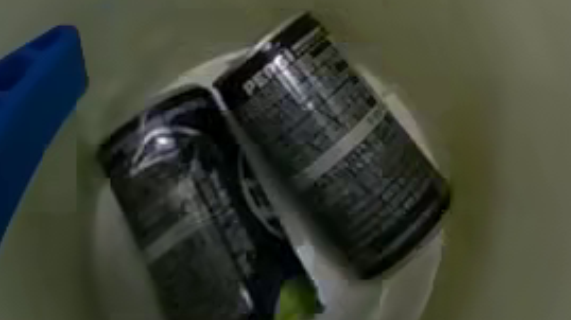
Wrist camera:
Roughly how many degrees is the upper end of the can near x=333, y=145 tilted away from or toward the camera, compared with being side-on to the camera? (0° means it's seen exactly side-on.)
toward the camera by 7°
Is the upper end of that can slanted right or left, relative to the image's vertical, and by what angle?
left by 36°
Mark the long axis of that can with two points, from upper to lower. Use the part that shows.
x=260, y=43 and x=411, y=253
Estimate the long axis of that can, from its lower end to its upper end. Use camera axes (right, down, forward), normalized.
(-0.60, -0.79, -0.09)
